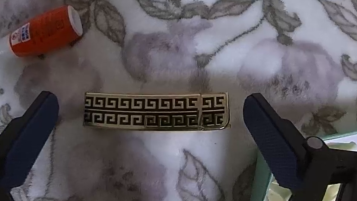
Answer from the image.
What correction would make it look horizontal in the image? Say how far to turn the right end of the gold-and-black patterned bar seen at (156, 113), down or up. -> turn it up by 1 degree
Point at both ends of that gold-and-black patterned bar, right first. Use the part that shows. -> (229, 112) and (84, 109)
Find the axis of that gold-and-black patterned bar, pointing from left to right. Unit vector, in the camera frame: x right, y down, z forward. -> (1.00, 0.00, -0.01)
